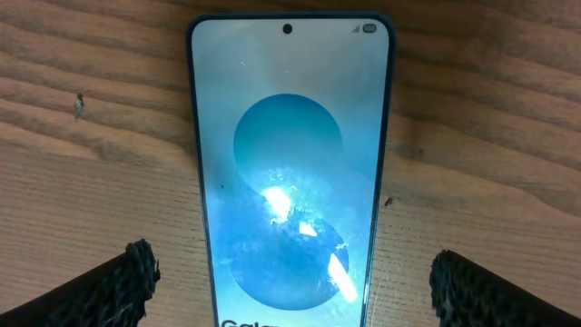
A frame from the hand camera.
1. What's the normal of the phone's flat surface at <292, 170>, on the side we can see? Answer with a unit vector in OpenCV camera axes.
[-0.09, 0.32, -0.94]
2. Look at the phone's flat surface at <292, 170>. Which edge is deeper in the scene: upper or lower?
The lower edge.
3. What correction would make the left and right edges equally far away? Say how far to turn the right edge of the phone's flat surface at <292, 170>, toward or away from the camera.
Turn it 5° away from the camera.
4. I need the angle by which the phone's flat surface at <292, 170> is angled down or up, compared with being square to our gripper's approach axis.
7° up.
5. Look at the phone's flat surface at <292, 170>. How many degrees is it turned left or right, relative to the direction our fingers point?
4° left.
